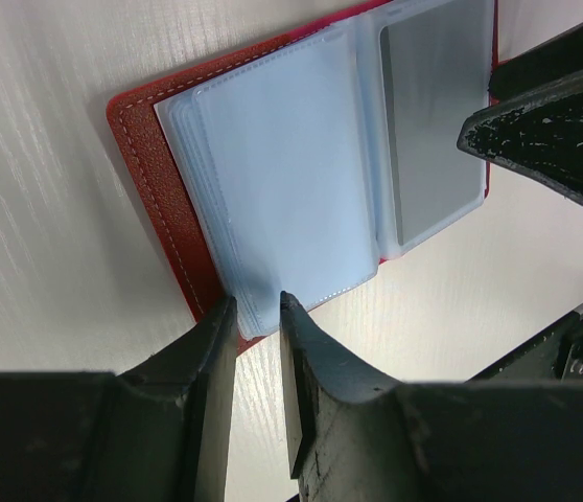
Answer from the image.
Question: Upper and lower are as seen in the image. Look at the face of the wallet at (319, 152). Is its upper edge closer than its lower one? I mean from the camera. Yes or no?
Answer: yes

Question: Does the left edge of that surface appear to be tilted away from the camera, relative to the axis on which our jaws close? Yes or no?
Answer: no

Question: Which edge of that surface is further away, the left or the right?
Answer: right

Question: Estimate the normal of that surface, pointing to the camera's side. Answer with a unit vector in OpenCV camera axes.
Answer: x=0.53, y=0.37, z=-0.77

